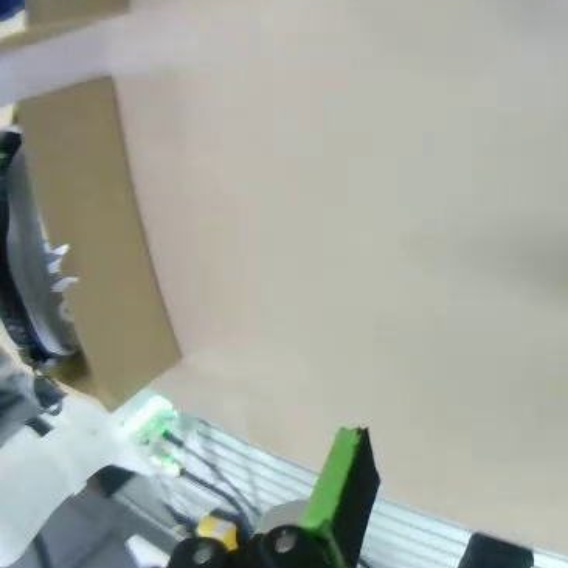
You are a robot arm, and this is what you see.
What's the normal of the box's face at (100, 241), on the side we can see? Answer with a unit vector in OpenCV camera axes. [0.77, 0.08, -0.63]
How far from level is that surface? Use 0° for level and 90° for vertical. 89 deg
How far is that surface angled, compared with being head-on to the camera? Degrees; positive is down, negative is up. 2
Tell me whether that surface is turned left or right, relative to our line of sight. Right
